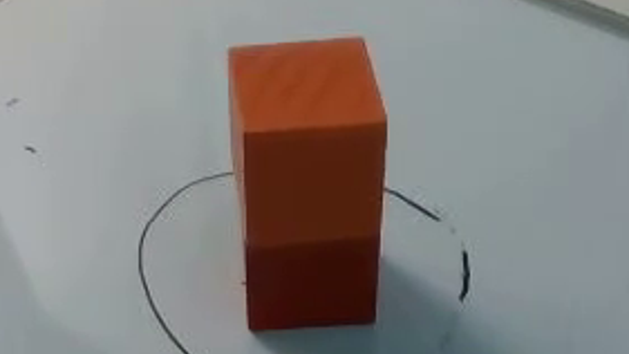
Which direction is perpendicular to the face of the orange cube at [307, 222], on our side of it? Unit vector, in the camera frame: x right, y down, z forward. (0.11, 0.67, -0.74)
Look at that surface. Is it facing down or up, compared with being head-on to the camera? Down
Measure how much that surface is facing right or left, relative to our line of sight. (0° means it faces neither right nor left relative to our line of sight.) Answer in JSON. {"direction": "right", "degrees": 9}
